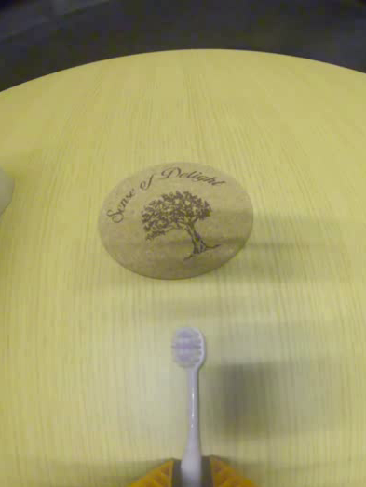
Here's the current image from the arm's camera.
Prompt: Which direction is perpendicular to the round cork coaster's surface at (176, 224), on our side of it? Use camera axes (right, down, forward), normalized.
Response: [-0.07, -0.50, -0.86]

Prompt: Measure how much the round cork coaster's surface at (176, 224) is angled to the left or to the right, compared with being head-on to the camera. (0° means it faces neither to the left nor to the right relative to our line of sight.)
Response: 6 degrees to the left

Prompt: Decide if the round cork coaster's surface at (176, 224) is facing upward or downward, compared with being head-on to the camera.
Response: Upward

